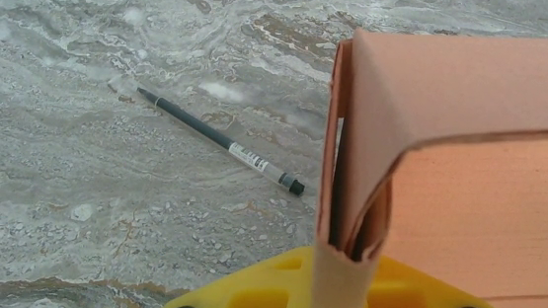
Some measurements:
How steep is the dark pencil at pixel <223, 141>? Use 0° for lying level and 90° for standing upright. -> 1 degree.
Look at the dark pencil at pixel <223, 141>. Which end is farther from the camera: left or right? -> Left.
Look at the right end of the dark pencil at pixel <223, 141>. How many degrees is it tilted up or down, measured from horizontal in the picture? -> 32 degrees down.
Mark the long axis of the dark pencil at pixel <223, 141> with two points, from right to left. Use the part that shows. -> <302, 191> and <138, 87>
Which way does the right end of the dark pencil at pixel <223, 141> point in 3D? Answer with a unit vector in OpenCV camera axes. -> [0.81, 0.50, -0.31]
